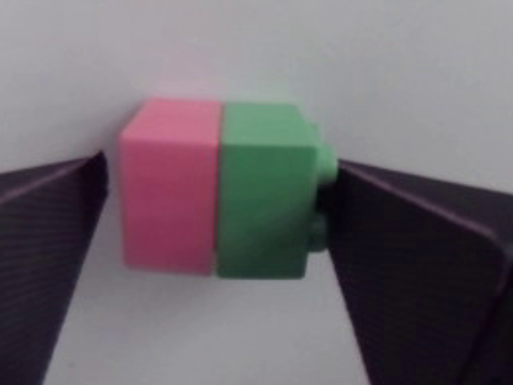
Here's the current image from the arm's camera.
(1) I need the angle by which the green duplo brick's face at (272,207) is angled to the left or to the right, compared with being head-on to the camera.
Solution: To the right by 5 degrees
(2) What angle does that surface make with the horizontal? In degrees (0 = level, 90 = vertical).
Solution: 1 degree
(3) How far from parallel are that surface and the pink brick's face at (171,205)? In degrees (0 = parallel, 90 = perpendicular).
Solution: 1 degree
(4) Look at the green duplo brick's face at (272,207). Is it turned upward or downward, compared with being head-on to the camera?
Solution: Downward
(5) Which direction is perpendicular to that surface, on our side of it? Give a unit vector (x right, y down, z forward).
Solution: x=0.04, y=0.41, z=-0.91
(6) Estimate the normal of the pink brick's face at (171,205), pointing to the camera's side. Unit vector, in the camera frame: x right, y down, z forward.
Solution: x=0.03, y=0.42, z=-0.91
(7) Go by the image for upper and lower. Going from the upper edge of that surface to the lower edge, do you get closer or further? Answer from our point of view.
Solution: Further
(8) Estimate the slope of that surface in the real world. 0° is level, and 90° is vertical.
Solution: 0 degrees
